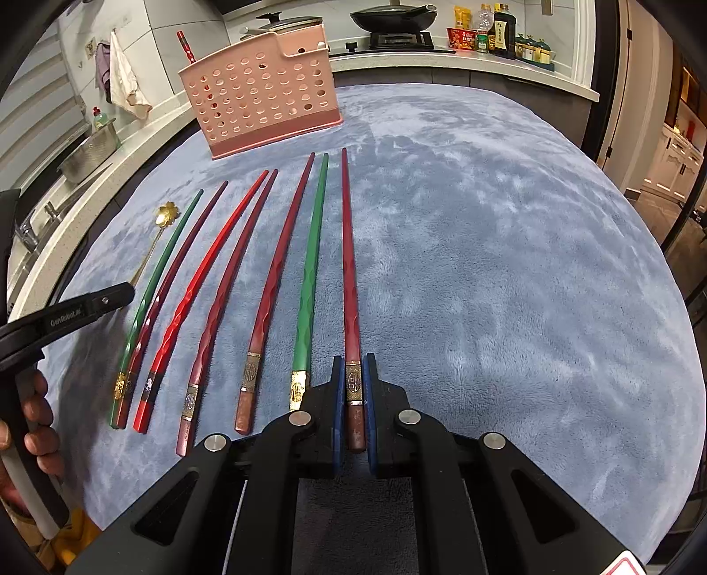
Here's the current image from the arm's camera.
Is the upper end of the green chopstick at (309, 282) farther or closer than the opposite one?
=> Farther.
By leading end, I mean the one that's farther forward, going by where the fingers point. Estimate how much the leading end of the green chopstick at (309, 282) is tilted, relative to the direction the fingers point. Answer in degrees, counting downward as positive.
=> -41
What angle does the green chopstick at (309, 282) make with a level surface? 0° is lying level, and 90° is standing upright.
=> 0°.
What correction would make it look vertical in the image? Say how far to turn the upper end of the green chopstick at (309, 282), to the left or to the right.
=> Turn it left by 6°.
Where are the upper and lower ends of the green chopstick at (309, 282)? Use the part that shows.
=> (326, 153) and (299, 412)
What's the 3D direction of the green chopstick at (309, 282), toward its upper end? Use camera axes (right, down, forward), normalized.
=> [-0.01, -0.81, 0.59]
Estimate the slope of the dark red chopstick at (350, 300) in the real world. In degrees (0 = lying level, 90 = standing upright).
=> 1°.
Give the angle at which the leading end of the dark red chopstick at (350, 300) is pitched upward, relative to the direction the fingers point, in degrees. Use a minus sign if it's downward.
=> 40
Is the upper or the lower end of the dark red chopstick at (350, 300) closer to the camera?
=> Lower.
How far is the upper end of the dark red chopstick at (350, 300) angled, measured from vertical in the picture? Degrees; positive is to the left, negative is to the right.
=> 2
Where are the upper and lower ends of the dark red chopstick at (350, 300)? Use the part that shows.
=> (344, 148) and (357, 452)
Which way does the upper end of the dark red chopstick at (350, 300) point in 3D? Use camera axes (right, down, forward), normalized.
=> [-0.04, -0.79, 0.61]
